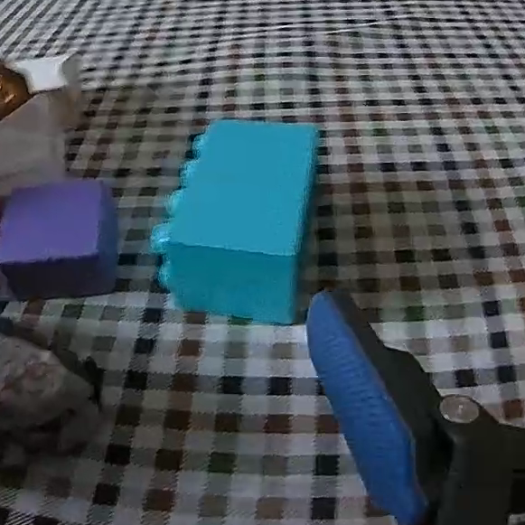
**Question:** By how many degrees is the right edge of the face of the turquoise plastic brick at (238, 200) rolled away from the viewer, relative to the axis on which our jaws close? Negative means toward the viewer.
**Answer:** -9

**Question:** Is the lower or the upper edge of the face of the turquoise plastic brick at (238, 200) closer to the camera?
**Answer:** lower

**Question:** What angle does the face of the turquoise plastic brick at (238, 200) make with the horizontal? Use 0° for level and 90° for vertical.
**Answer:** 1 deg

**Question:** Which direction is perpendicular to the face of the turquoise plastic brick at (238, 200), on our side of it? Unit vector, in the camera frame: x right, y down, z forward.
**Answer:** x=-0.01, y=-0.66, z=-0.75

